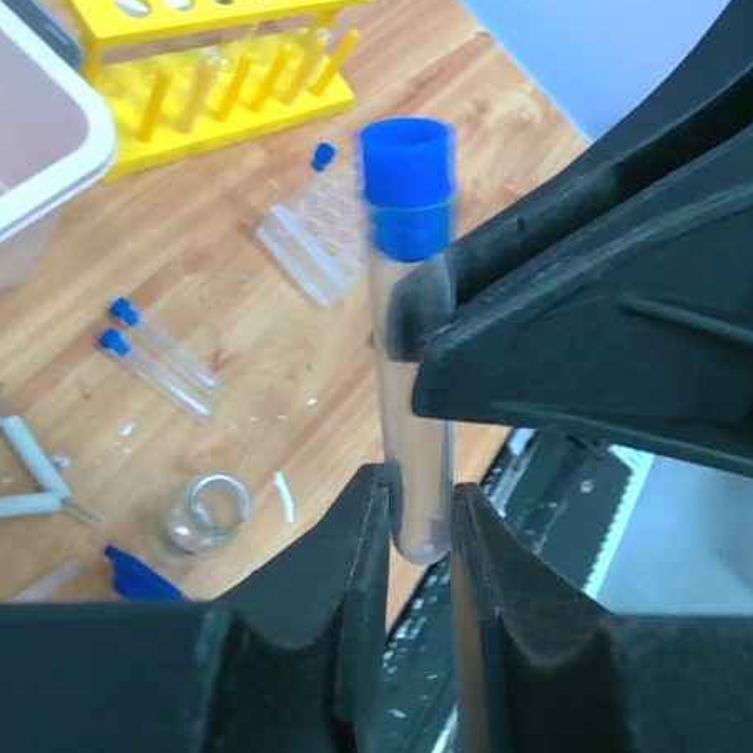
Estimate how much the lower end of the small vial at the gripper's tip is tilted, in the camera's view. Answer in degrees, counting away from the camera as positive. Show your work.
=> Ends: lower (418, 563); upper (400, 118)
Axis, upper to lower (right, down, forward): [0.06, 0.79, 0.61]
Result: 39
